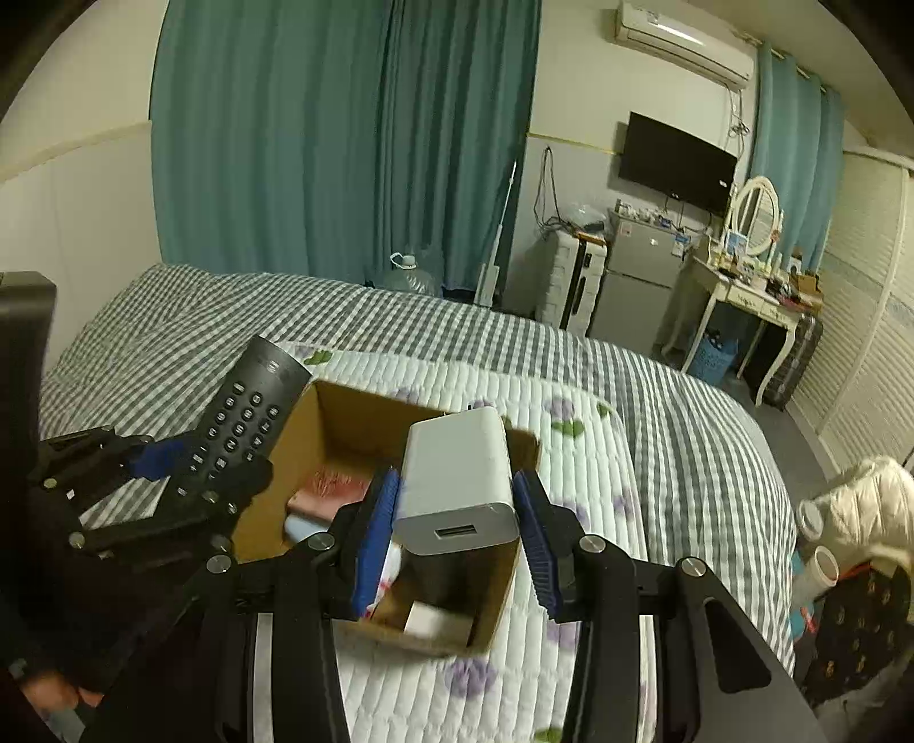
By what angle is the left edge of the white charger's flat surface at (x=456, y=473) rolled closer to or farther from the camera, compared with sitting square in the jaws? farther by 14 degrees
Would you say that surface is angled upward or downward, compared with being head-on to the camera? up
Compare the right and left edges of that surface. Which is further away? left
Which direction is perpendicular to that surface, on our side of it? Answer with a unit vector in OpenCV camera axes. x=-0.23, y=-0.86, z=-0.45
